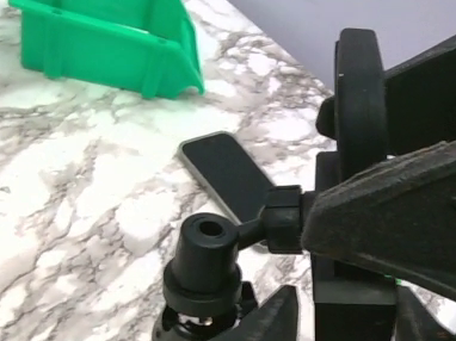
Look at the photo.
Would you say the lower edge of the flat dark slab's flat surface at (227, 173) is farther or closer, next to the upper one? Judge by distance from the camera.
closer

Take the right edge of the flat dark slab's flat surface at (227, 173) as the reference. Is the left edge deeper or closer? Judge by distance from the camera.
closer

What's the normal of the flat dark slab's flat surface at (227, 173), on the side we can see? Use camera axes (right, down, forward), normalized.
x=0.30, y=-0.64, z=-0.71

